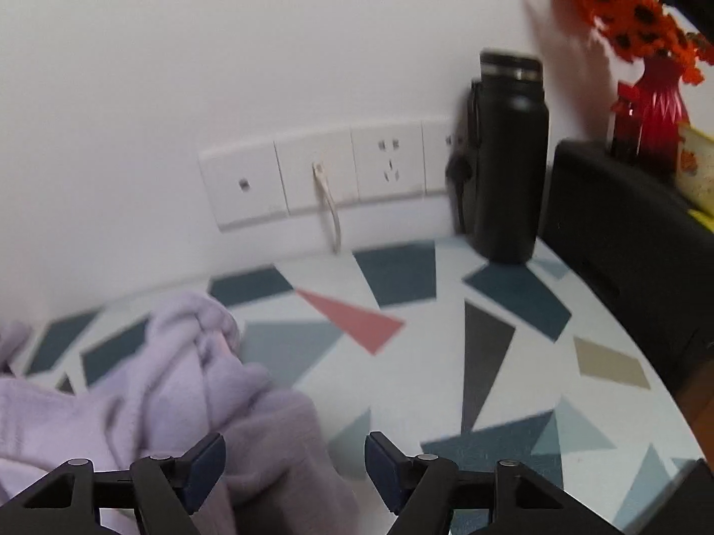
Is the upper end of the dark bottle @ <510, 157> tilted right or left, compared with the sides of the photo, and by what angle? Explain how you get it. Ends: upper <501, 51>; lower <506, 263>
Result: 1 degree left
